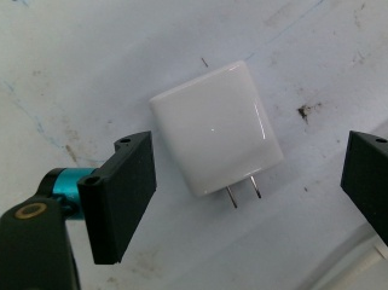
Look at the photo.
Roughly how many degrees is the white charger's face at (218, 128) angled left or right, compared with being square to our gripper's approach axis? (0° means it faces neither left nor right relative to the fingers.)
right by 1 deg
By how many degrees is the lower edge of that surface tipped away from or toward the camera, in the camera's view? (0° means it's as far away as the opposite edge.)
away by 4 deg
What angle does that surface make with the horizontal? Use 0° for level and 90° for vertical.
0 deg
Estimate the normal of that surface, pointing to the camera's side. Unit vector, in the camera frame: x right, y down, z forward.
(-0.10, 0.13, -0.99)
